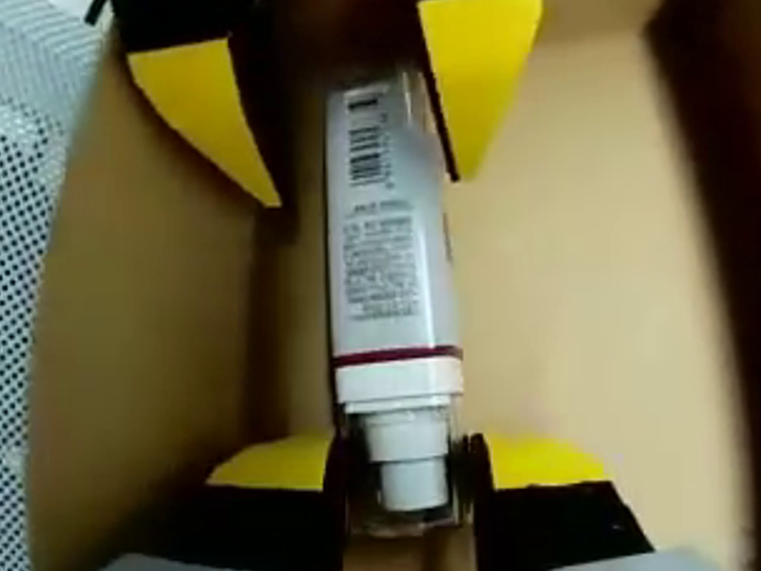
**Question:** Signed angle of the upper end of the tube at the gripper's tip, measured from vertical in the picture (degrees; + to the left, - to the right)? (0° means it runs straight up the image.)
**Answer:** 5

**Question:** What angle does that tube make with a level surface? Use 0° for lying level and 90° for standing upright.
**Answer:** 3°.

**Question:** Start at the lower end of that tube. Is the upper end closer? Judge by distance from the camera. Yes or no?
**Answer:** No.

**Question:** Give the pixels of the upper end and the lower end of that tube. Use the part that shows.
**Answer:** [372, 76] and [411, 514]

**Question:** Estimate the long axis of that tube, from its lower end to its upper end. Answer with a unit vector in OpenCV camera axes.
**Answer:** [-0.08, -0.97, 0.25]

